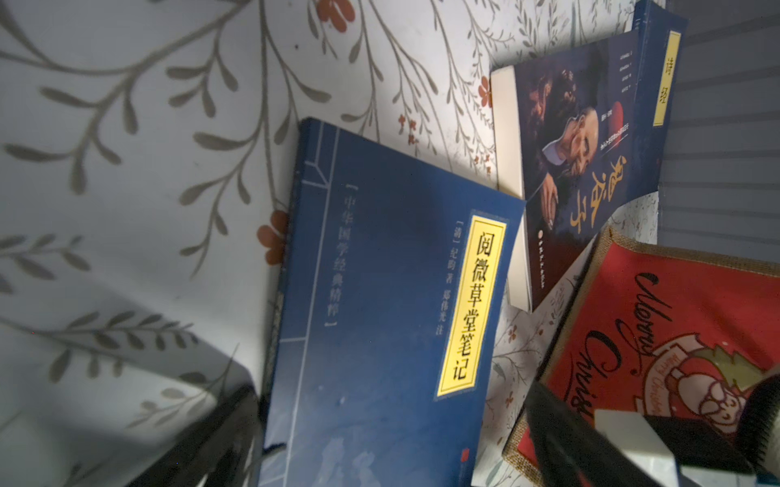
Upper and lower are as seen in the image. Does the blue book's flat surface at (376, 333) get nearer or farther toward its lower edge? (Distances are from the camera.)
Farther.

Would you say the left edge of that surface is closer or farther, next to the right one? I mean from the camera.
Closer.

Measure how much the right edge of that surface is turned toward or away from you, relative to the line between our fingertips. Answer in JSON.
{"direction": "away", "degrees": 34}

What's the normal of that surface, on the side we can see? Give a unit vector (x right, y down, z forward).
x=0.56, y=0.16, z=-0.81

